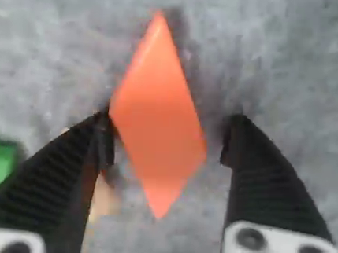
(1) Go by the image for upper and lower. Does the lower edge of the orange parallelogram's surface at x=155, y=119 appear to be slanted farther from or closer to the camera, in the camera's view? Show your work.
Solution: Normal (right, down, forward): [0.09, 0.55, -0.83]
Result: farther from the camera
